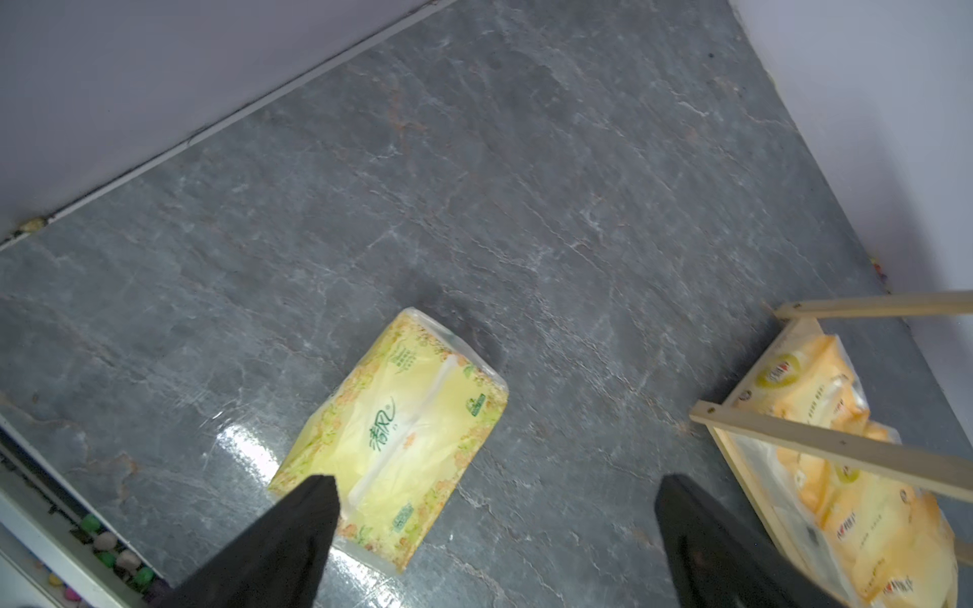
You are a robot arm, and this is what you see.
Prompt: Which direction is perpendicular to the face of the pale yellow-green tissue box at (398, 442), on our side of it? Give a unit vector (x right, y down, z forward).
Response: x=0.25, y=-0.05, z=-0.97

